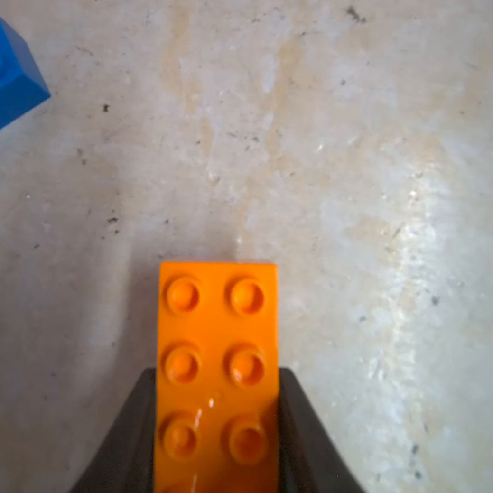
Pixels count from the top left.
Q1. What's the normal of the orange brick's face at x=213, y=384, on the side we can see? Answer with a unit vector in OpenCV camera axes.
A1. x=0.07, y=-0.18, z=-0.98

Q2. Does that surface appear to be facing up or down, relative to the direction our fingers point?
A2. up

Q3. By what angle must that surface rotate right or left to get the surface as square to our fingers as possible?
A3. turn it 2 degrees right

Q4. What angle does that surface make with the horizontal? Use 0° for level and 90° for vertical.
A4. 9 degrees

